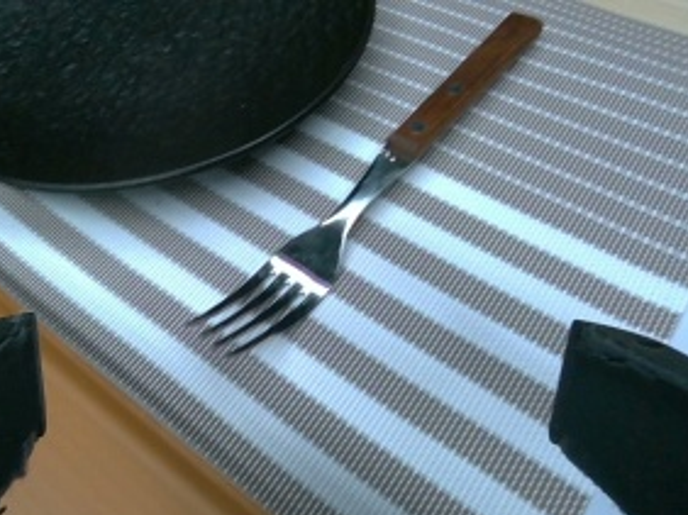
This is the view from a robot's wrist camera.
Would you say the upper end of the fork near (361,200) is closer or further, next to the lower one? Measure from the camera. further
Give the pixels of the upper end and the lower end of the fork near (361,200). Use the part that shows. (527,12) and (226,352)
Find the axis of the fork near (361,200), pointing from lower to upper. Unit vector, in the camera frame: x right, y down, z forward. (0.60, -0.71, 0.36)
